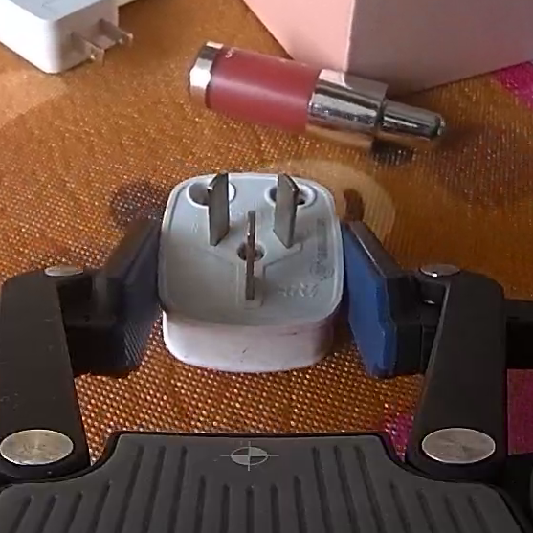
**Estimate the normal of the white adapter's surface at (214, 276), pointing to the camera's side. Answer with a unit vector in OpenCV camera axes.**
[0.01, -0.53, -0.85]

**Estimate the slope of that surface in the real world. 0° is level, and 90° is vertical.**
9 degrees

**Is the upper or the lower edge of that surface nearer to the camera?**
Lower

